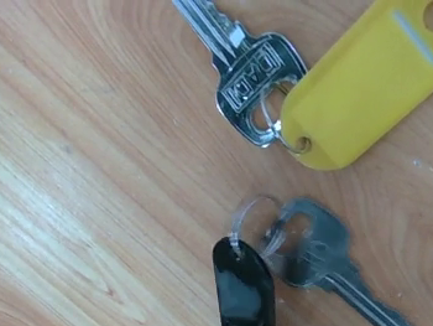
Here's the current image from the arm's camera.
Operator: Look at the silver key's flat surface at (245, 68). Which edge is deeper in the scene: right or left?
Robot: The left edge.
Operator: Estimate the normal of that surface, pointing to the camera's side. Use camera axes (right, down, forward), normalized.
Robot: x=-0.47, y=0.22, z=-0.86
